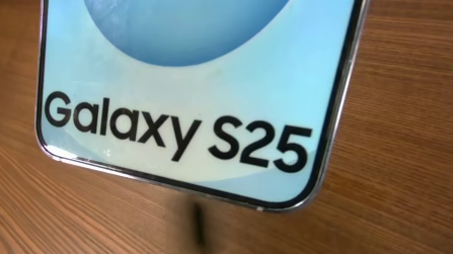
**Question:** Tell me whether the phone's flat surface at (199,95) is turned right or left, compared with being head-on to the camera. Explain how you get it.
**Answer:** Normal (right, down, forward): [-0.22, -0.07, -0.97]
Result: Left.

